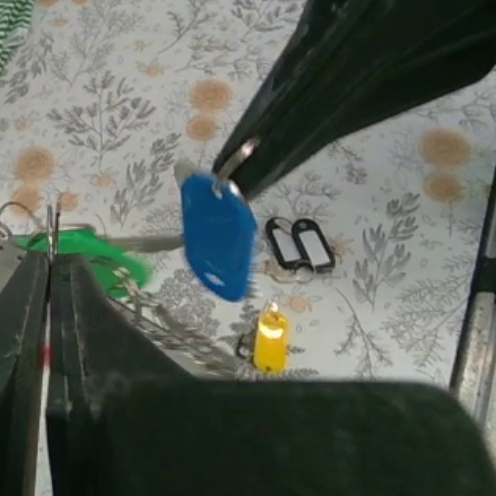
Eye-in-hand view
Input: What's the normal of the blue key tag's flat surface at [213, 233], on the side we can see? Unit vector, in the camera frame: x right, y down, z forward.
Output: (-0.40, 0.60, -0.69)
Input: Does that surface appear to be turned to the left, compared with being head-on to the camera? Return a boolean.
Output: True
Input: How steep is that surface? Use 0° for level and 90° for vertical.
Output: 73 degrees.
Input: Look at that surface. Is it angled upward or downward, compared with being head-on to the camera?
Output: Downward.
